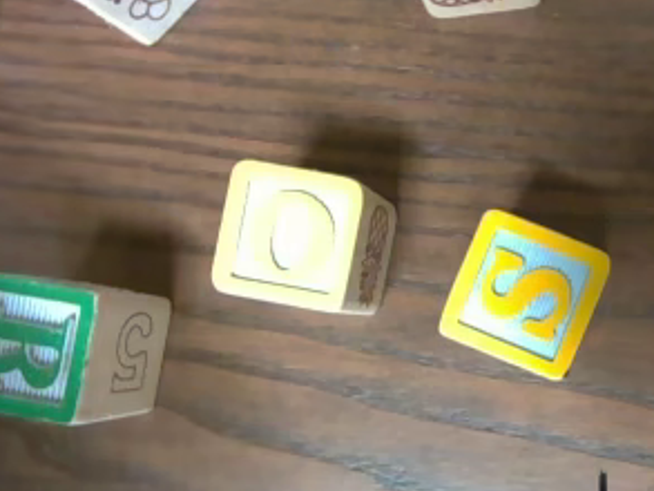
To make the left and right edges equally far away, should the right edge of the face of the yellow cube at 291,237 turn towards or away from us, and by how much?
Turn it away from us by 22 degrees.
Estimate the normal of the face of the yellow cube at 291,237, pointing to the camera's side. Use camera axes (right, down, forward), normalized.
[-0.34, -0.07, -0.94]
